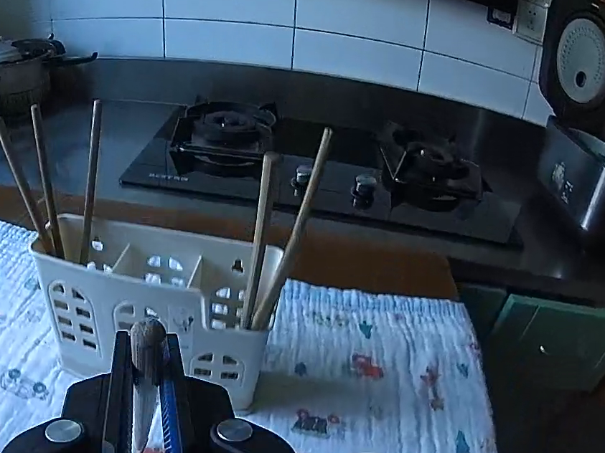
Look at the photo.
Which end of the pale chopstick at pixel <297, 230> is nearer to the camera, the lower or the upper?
Upper.
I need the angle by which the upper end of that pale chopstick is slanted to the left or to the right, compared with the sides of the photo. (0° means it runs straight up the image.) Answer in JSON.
{"direction": "right", "degrees": 20}
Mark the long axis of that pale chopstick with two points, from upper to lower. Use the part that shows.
<330, 128> and <258, 331>
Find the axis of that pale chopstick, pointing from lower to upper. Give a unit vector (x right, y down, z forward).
[0.33, -0.91, -0.24]
